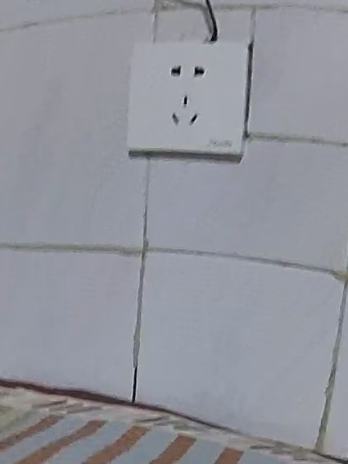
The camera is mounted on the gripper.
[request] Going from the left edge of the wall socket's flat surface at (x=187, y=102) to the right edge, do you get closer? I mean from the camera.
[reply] Yes
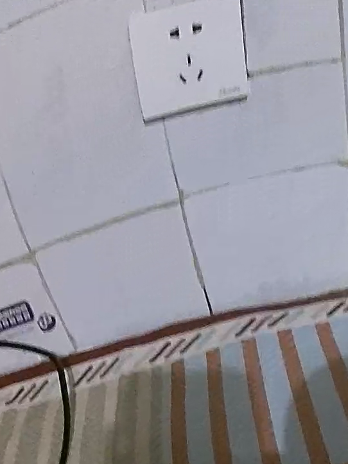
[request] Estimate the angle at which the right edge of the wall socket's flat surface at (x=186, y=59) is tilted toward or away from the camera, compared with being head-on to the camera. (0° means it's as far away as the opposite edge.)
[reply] Toward the camera by 3 degrees
